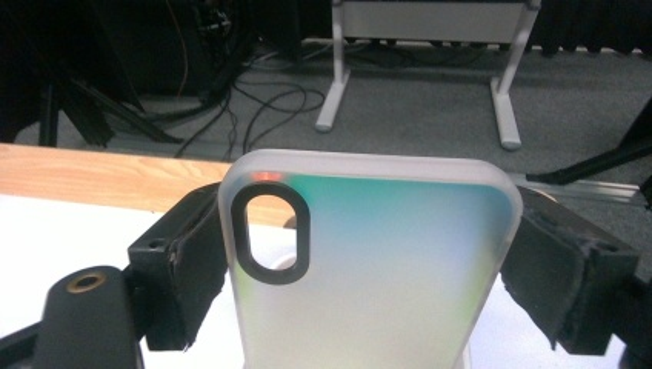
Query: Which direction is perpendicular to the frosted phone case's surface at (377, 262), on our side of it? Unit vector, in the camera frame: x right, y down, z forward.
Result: (-0.03, 0.46, -0.89)
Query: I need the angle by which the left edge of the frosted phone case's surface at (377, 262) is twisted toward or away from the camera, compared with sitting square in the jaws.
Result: 2° away
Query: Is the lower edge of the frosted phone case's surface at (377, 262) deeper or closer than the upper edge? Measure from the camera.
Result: deeper
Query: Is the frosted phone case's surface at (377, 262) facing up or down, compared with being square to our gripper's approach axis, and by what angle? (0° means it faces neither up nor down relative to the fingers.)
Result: 10° down
